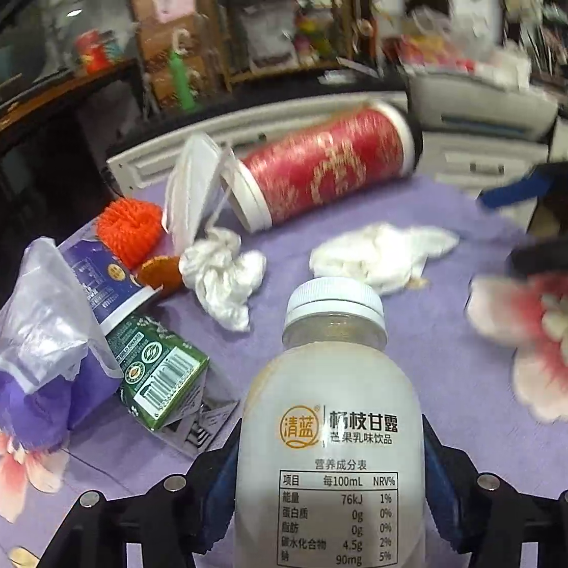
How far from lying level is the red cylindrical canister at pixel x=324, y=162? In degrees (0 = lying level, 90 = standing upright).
8°
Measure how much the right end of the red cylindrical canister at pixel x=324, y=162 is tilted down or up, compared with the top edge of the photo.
23° up
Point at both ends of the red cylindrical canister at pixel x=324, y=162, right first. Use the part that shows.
x=418, y=128 and x=233, y=208
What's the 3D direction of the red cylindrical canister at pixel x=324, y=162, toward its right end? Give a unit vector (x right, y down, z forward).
x=0.86, y=-0.51, z=0.06
